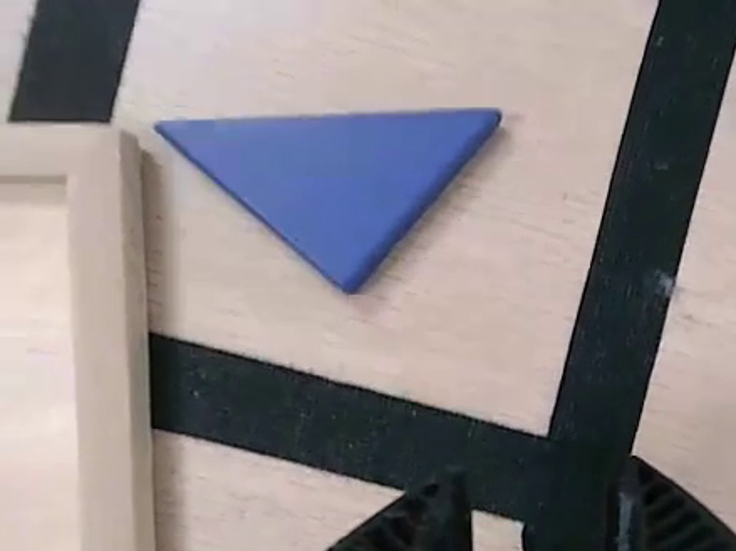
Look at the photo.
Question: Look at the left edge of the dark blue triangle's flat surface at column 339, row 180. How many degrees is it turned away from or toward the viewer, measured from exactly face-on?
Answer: 10° away from the viewer

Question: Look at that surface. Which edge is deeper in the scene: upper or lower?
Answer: The upper edge

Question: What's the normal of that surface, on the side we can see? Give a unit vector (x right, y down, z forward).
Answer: [-0.13, -0.12, -0.98]

